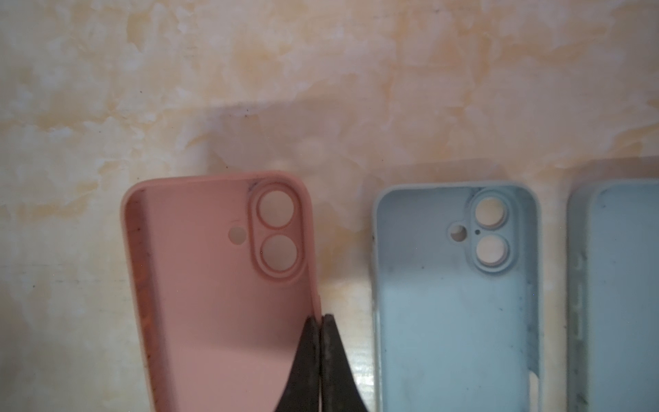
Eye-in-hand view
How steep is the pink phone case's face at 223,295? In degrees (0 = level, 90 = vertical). 5 degrees.
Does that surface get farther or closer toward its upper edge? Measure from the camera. Closer.
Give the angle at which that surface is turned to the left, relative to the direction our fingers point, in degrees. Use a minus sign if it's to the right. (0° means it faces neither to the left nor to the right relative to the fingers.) 3
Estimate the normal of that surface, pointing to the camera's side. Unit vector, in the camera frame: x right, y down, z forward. x=-0.03, y=0.13, z=-0.99
